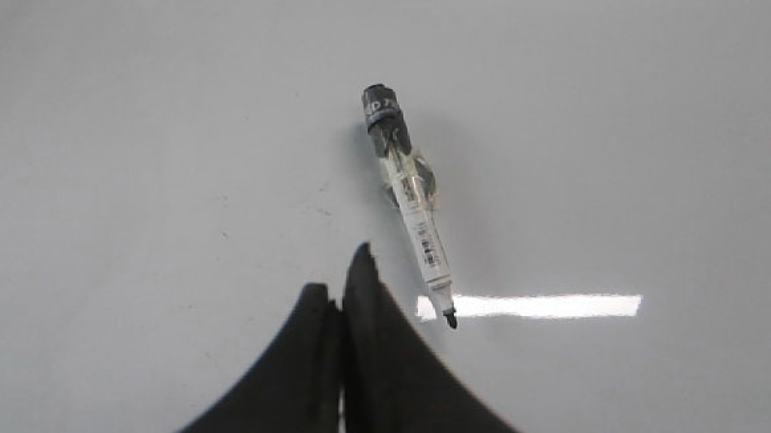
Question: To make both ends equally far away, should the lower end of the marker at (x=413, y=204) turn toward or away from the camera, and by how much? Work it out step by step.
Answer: Ends: lower (x=454, y=327); upper (x=374, y=85)
Axis, upper to lower (right, down, forward): (0.30, 0.95, -0.11)
Result: turn it 7 degrees away from the camera

